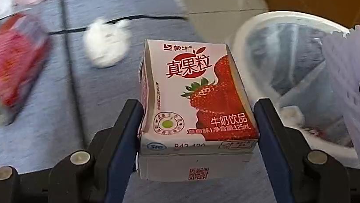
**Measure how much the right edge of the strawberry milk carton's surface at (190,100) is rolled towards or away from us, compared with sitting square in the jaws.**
6 degrees away.

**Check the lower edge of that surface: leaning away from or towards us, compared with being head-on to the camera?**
Towards.

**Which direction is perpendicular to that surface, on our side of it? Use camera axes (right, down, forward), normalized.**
[0.07, -0.69, -0.72]

